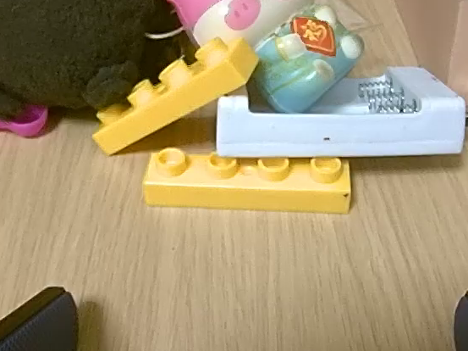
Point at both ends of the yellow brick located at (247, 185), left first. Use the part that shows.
(144, 178) and (350, 190)
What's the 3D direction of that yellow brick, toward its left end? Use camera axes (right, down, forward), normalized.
x=-0.99, y=-0.06, z=0.10
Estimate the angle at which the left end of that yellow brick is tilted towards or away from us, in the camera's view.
5° away
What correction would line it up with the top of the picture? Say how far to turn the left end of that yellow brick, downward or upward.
turn it 3° down
